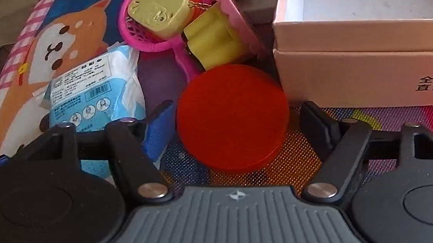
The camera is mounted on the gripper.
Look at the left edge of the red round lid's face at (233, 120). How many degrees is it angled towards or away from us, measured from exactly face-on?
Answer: Away by 12 degrees.
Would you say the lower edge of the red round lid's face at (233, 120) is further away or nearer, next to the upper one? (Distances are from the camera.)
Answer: Nearer.
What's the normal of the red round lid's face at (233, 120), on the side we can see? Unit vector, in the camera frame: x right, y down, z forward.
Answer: [-0.24, -0.36, -0.90]
